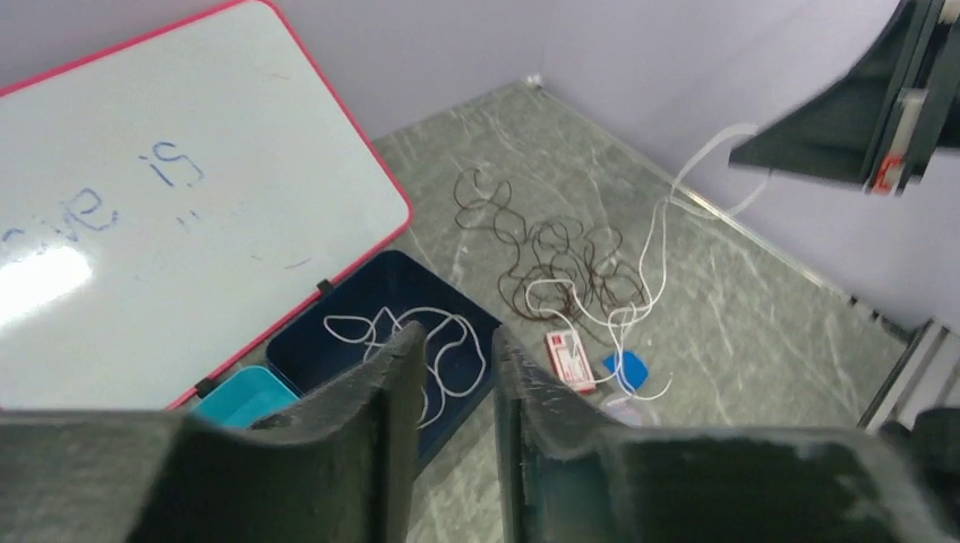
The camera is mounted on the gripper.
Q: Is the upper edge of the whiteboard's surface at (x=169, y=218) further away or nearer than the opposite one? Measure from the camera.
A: Further away.
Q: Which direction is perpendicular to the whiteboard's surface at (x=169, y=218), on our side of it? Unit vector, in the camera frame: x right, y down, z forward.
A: [0.55, -0.07, -0.83]
